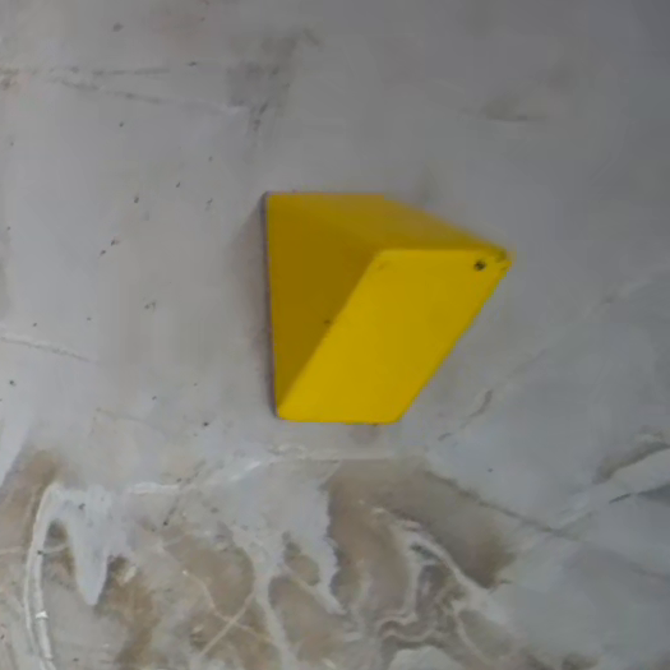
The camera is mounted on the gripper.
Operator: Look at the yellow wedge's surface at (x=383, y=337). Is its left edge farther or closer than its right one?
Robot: closer
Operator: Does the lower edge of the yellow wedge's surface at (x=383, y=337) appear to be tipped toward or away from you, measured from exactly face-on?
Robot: away
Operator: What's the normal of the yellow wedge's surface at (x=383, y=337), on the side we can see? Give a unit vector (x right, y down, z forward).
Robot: [0.54, 0.43, -0.72]
